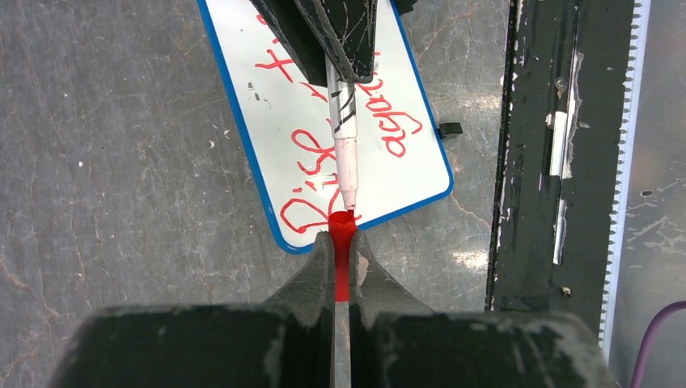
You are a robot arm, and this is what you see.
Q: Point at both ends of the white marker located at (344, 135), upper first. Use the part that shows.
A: (336, 56) and (351, 210)
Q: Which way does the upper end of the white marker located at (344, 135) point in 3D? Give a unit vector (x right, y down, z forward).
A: (-0.09, -0.95, -0.31)
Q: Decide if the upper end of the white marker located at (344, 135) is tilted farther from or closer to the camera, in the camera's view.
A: closer to the camera
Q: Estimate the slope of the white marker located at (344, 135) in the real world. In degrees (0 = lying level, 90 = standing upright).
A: 16 degrees
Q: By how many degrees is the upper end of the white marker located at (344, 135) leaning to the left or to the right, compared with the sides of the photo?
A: 5 degrees to the left
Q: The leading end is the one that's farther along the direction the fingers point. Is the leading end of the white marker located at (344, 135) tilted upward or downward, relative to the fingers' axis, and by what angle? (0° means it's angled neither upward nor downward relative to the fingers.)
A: 58 degrees upward
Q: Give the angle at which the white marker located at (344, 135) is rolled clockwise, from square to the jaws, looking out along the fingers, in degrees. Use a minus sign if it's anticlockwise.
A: -6
